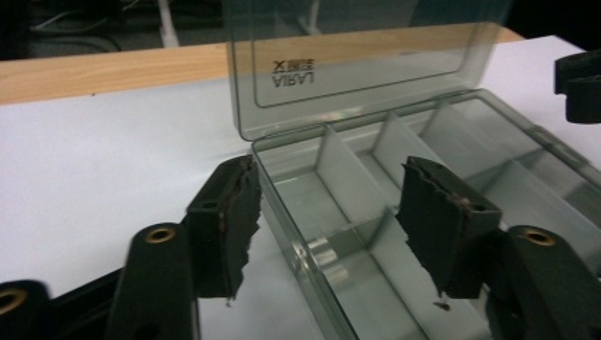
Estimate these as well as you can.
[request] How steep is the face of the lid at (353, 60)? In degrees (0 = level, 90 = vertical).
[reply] 79°
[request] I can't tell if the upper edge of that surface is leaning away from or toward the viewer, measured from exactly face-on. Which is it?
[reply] toward
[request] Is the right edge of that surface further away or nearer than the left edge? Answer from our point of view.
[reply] further away
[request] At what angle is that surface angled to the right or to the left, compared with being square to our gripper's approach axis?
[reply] right by 28°
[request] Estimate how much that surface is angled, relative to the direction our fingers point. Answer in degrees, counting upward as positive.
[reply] -23
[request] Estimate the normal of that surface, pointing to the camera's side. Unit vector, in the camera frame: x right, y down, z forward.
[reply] x=0.44, y=0.58, z=-0.69
